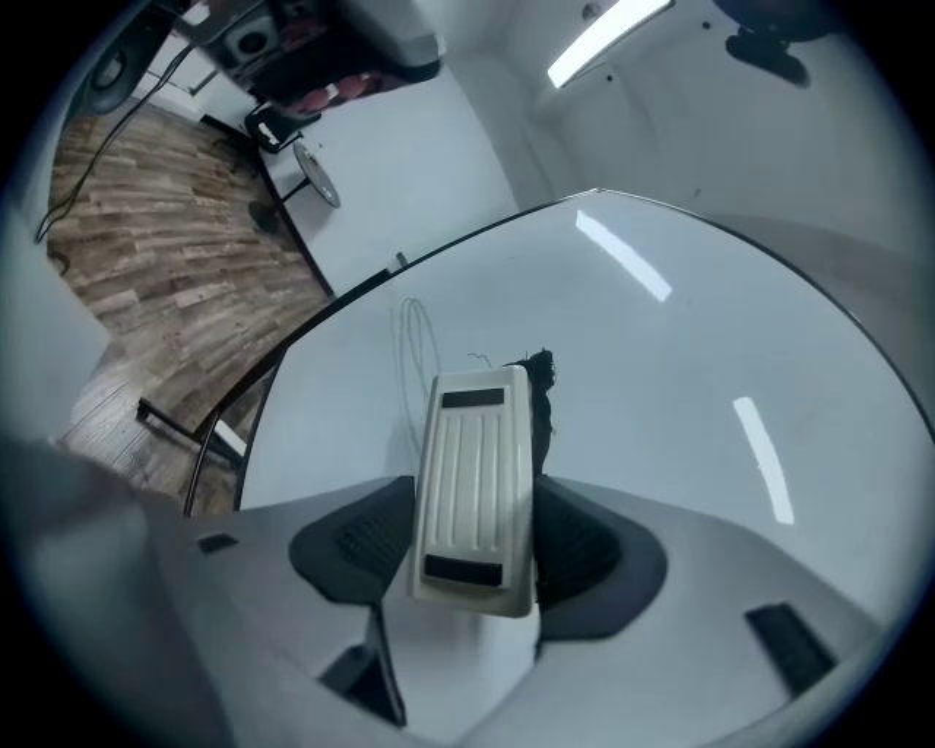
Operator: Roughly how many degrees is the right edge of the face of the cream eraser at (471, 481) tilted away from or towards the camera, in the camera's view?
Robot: towards by 12 degrees
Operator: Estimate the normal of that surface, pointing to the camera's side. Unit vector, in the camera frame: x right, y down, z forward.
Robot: (-0.22, -0.51, -0.83)
